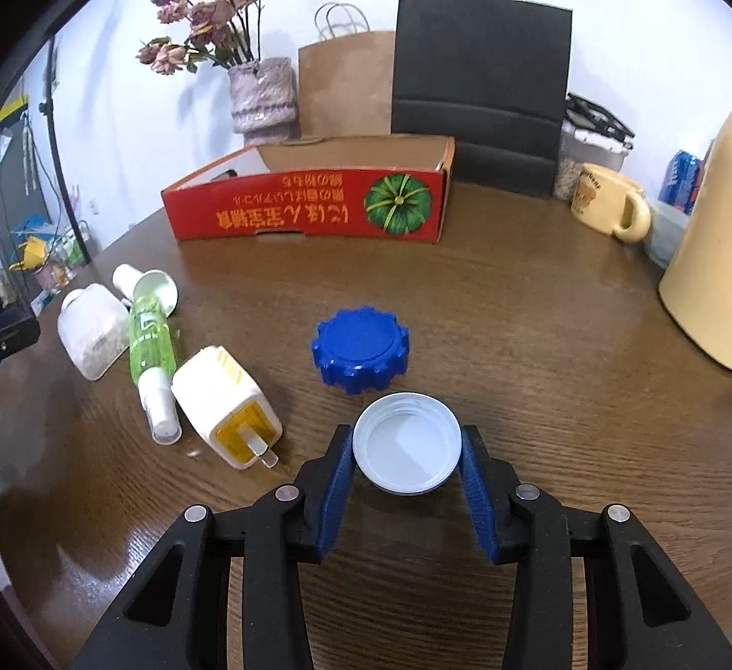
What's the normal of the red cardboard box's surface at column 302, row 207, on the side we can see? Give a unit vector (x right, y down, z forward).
[-0.23, 0.72, -0.65]
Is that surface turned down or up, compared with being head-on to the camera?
down
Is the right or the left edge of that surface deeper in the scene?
left
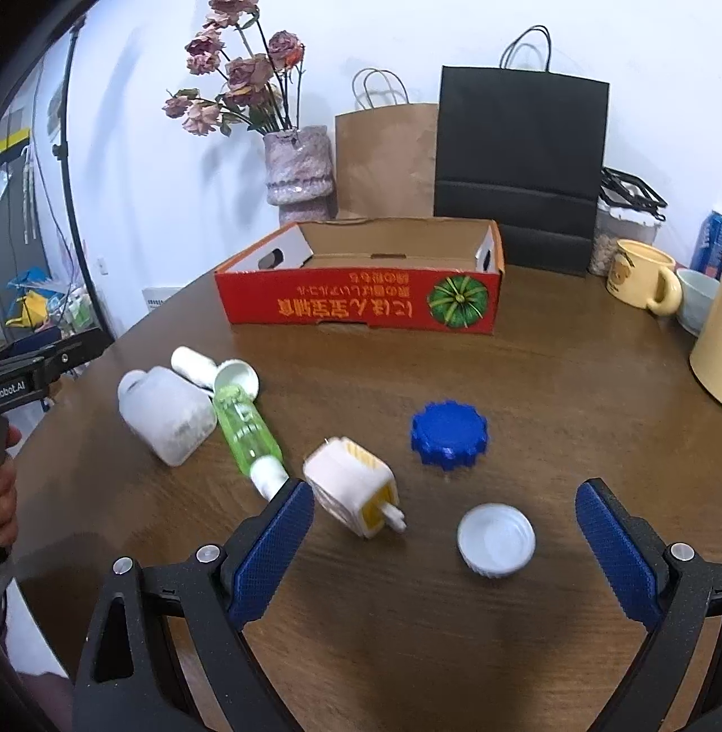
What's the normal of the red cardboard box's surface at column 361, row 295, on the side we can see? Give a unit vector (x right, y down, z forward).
[-0.27, 0.64, -0.72]
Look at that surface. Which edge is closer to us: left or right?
right
